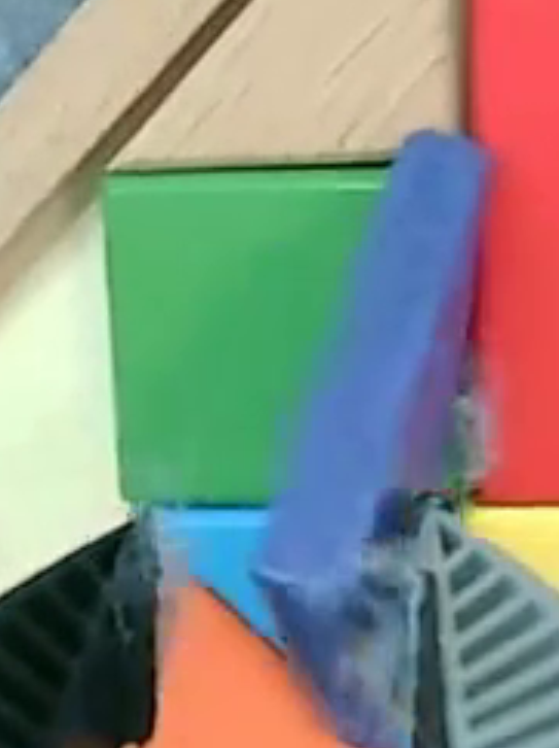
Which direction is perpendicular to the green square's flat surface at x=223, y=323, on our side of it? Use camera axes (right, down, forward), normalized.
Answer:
[-0.11, 0.27, -0.96]
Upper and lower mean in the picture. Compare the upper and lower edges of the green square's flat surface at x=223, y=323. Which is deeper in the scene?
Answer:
the lower edge
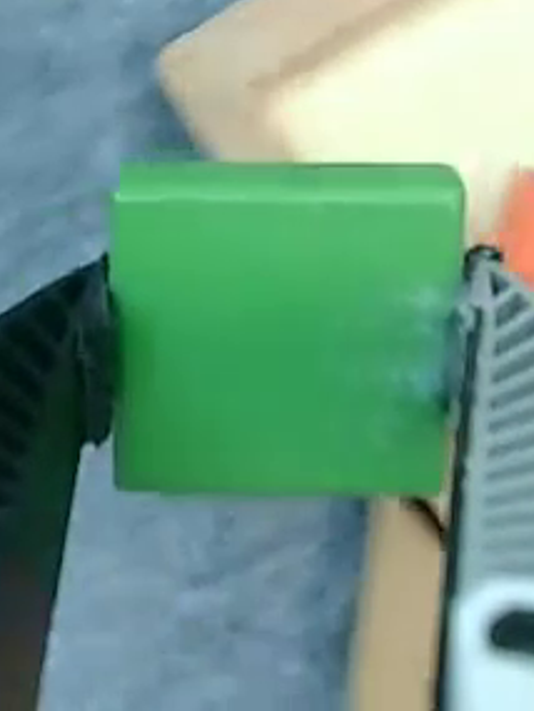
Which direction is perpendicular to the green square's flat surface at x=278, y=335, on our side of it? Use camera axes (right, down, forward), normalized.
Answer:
[0.09, 0.50, -0.86]
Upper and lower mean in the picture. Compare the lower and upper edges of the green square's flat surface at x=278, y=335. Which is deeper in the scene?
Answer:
the lower edge
